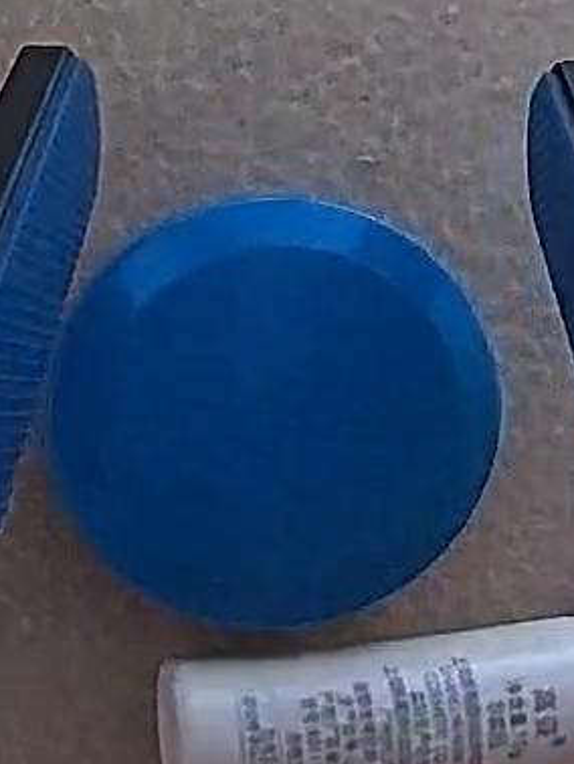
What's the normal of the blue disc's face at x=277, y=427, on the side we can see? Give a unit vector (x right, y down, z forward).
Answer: (0.20, 0.11, -0.97)
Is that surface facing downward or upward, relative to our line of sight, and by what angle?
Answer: down by 8 degrees
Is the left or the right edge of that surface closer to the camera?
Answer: left
